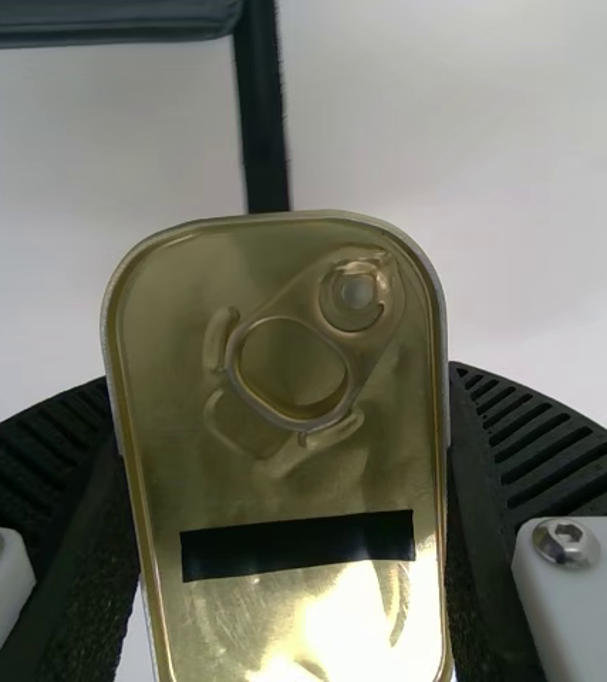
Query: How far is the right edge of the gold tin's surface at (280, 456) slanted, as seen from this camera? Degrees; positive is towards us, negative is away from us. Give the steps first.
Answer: Normal (right, down, forward): x=-0.01, y=0.11, z=-0.99
Result: 3
